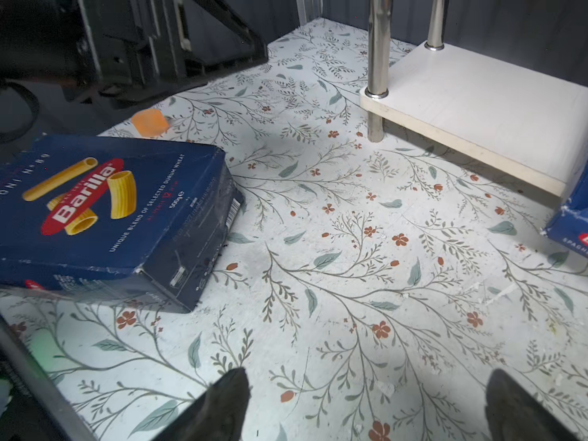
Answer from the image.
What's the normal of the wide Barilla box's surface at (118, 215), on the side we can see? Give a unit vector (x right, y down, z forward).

x=-0.22, y=-0.64, z=-0.73

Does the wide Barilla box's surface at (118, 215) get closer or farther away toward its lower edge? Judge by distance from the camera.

Closer.

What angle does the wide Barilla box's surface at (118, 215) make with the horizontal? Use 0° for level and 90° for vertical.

3°.

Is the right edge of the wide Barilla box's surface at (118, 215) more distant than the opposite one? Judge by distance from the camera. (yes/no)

No.

